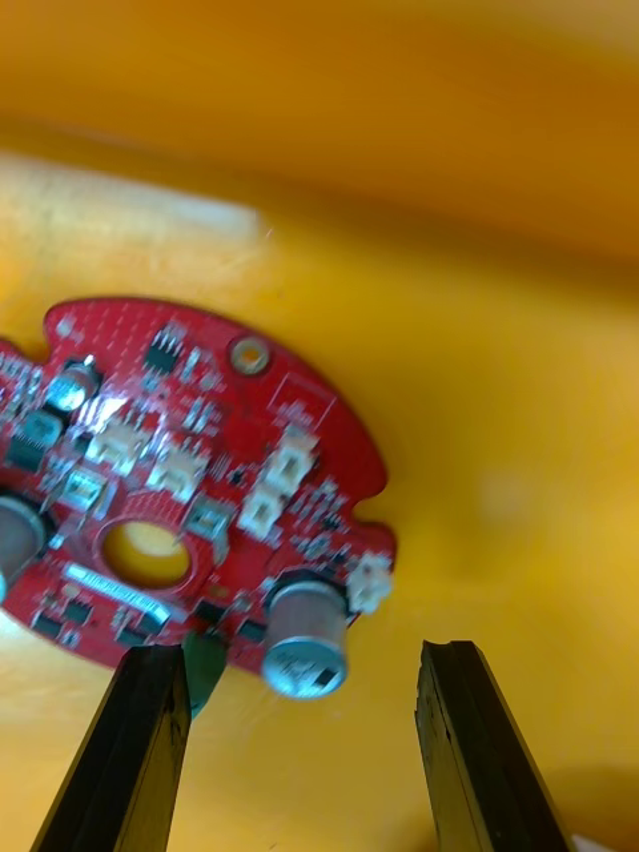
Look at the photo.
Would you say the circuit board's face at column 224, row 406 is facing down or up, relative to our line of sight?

down

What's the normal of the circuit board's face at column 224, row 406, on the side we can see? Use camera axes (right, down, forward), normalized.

[0.03, 0.32, -0.95]

